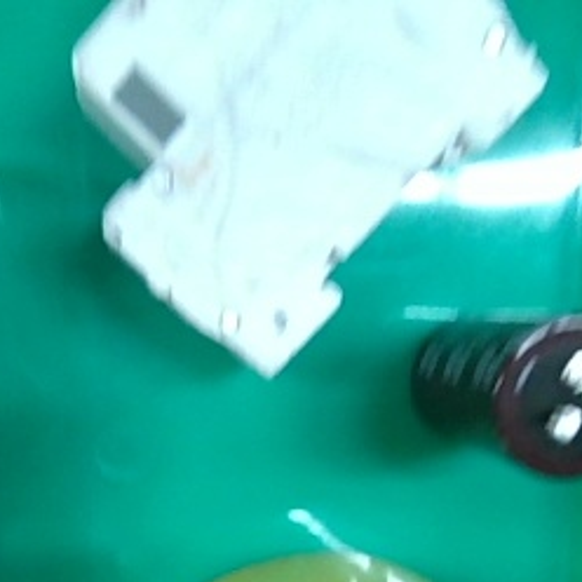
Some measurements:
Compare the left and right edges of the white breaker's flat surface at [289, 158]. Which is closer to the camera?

the left edge

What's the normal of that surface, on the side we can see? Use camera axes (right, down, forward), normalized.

[0.18, -0.03, -0.98]

